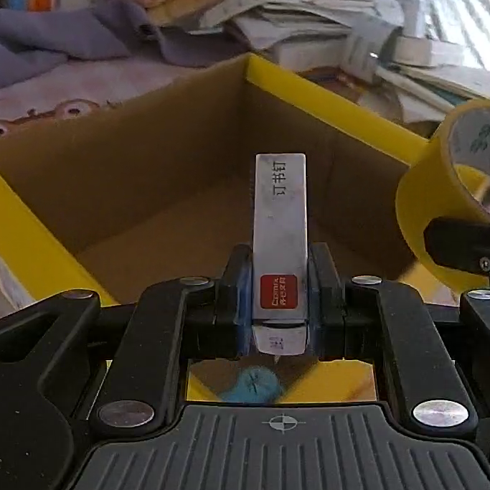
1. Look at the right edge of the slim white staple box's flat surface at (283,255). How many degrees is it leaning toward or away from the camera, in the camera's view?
1° toward
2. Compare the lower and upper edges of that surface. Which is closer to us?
Lower
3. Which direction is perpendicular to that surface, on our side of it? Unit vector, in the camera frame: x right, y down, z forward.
x=-0.07, y=-0.61, z=-0.79
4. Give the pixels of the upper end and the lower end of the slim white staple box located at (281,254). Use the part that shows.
(282,153) and (280,354)
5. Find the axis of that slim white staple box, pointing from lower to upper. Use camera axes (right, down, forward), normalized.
x=0.05, y=-0.79, z=0.61
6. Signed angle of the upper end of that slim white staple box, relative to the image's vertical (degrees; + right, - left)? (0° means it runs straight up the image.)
0
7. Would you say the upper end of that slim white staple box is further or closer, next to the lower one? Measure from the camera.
Further
